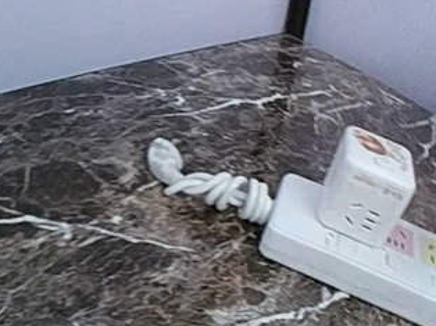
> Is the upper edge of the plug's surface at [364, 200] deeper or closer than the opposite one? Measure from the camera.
Closer.
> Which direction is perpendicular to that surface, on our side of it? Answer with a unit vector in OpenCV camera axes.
[-0.25, 0.50, -0.83]
